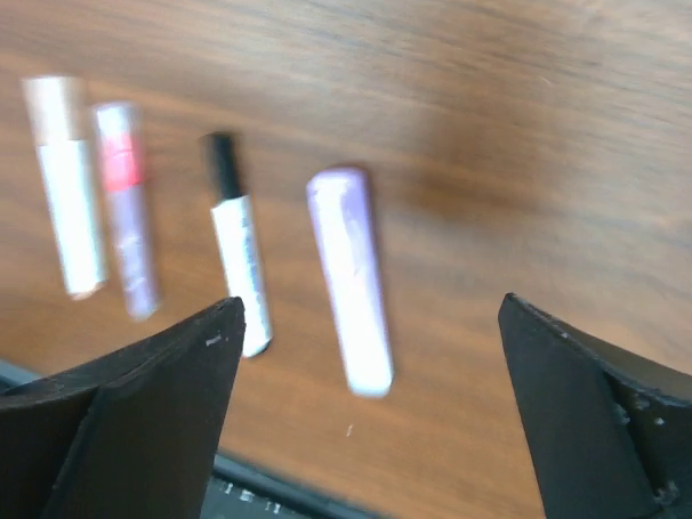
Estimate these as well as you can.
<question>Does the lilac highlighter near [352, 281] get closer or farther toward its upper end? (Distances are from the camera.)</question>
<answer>Closer</answer>
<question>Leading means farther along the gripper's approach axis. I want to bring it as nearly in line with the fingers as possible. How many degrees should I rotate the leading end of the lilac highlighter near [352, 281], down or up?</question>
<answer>Turn it 66° down</answer>
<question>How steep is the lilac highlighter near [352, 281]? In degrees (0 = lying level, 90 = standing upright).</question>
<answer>0°</answer>
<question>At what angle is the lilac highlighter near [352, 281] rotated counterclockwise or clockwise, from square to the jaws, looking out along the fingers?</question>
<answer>8° counterclockwise</answer>
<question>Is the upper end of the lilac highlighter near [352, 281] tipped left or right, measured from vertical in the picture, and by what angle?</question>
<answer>10° left</answer>
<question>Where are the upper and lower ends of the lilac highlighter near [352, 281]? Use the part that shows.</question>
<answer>[333, 168] and [373, 398]</answer>
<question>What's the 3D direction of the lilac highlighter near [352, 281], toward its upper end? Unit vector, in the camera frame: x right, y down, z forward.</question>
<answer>(-0.15, -0.88, -0.44)</answer>
